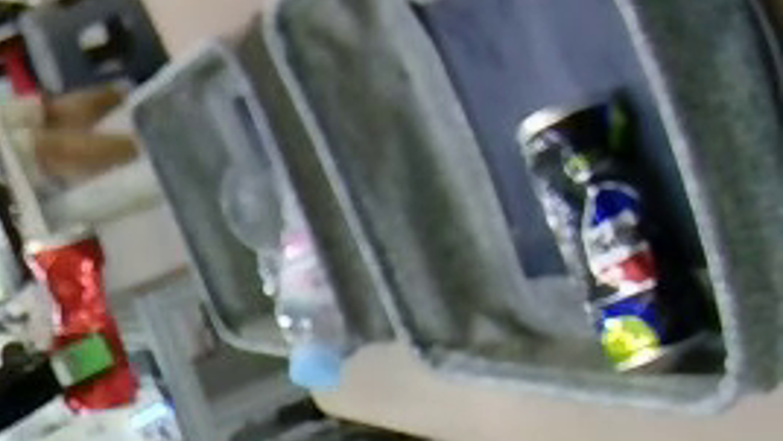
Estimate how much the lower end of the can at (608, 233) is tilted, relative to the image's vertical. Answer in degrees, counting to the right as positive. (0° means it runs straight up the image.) 21
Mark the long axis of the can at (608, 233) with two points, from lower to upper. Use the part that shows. (654, 364) and (554, 106)
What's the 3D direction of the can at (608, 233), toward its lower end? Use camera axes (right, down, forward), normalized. x=0.36, y=0.92, z=-0.18
